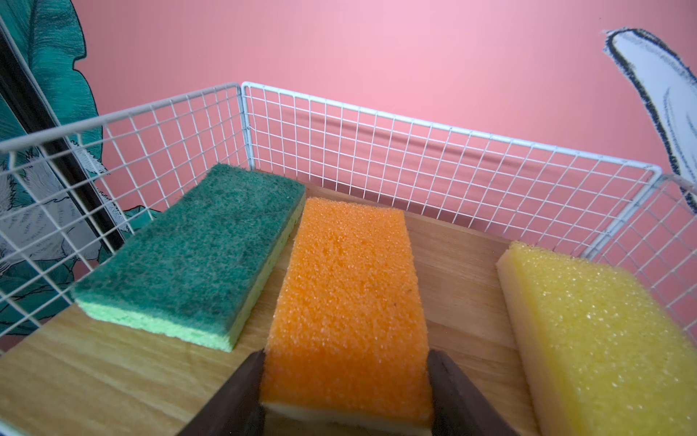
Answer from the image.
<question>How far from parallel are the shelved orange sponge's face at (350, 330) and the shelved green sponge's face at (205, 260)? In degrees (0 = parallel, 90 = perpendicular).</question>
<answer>3°</answer>
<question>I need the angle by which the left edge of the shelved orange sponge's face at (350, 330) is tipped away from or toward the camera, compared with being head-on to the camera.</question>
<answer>7° toward</answer>
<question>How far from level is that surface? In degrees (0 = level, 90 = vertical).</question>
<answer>1°</answer>
